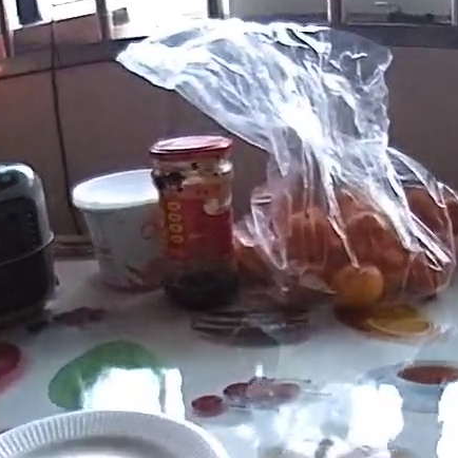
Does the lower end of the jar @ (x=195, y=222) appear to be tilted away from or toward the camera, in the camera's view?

Away

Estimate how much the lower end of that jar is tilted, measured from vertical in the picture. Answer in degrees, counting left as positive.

-5

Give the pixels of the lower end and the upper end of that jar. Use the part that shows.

(x=203, y=309) and (x=188, y=135)

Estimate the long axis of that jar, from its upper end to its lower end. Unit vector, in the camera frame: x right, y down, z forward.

(0.06, 0.95, 0.31)

